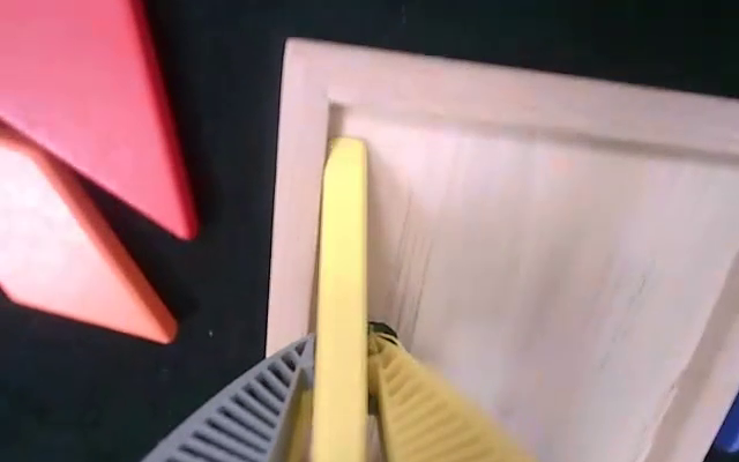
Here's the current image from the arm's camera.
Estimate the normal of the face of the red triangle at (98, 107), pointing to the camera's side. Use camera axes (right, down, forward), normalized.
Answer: x=0.02, y=0.31, z=-0.95
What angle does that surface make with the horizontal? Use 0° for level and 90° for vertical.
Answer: 1 deg.
